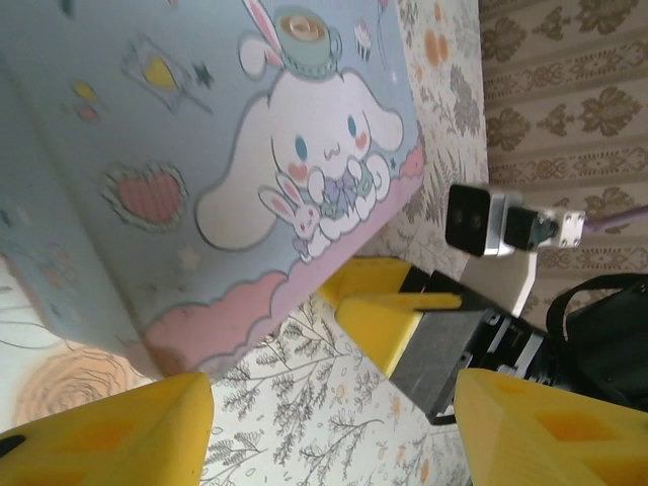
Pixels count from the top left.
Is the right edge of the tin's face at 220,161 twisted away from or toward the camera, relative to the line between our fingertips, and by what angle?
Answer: 54° away
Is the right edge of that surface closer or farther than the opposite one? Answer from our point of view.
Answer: farther
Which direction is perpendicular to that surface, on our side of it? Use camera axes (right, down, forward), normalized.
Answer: (0.80, -0.01, -0.60)
